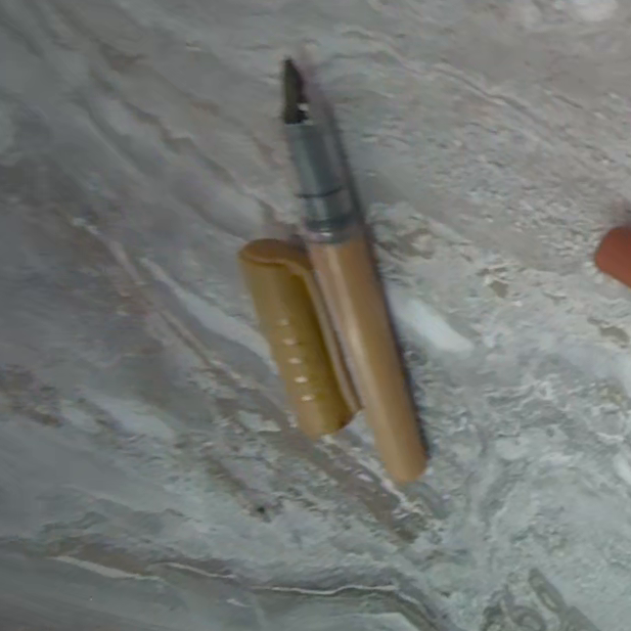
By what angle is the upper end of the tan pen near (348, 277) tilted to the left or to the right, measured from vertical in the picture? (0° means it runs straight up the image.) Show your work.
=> Ends: upper (283, 60); lower (410, 481)
Result: 17 degrees left
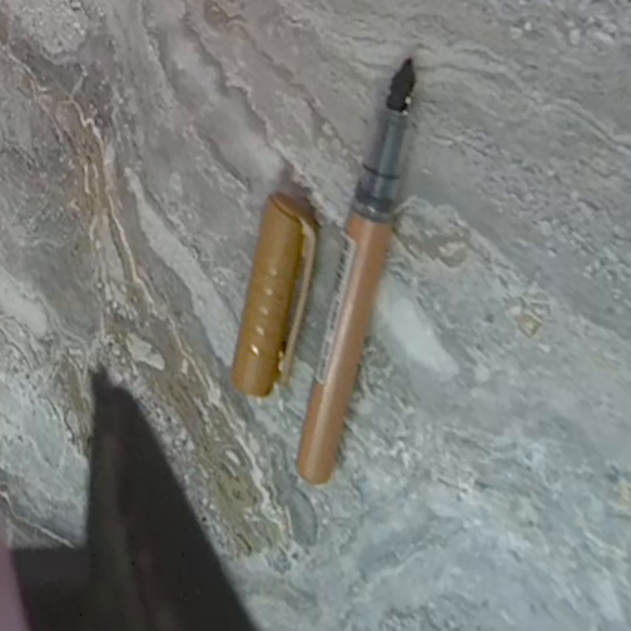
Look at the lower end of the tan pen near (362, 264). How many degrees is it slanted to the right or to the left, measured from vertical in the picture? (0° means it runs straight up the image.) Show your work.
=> Ends: lower (314, 486); upper (407, 59)
Result: 12 degrees left
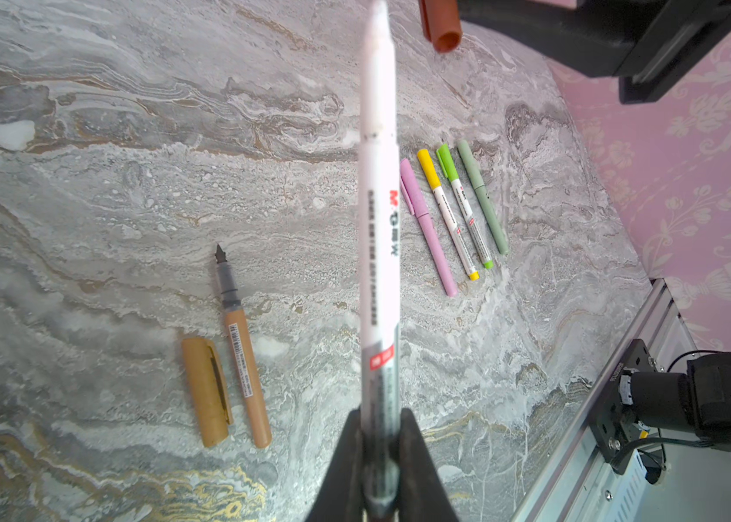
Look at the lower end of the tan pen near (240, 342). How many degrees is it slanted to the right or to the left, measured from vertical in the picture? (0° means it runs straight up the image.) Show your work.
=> Ends: lower (264, 447); upper (218, 245)
Result: 13 degrees right
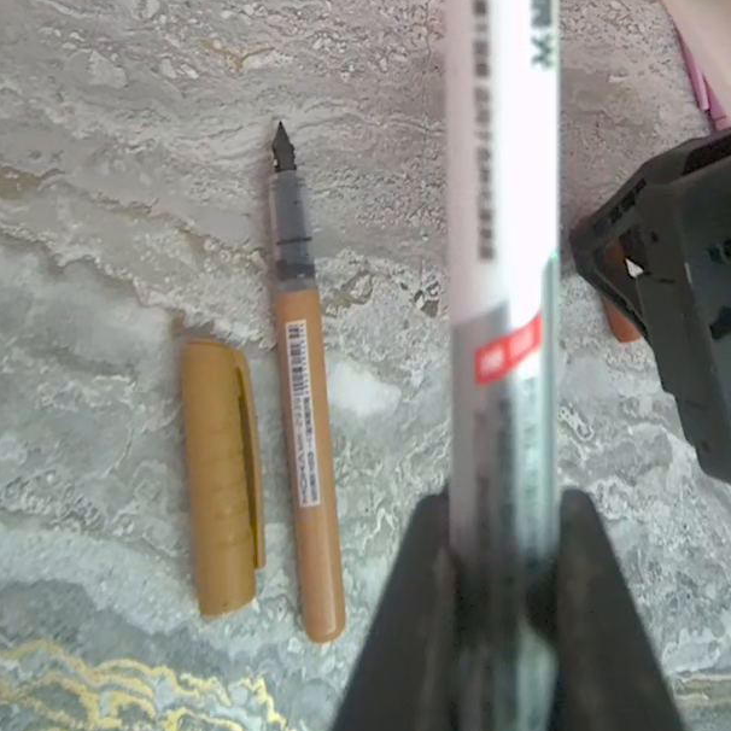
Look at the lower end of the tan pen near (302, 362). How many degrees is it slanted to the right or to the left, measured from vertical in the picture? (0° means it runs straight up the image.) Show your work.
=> Ends: lower (326, 642); upper (282, 123)
Result: 5 degrees right
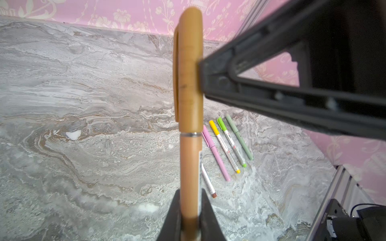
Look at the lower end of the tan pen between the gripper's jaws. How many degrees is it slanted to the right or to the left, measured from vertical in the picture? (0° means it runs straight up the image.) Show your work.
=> Ends: lower (192, 240); upper (185, 7)
Result: 2 degrees right
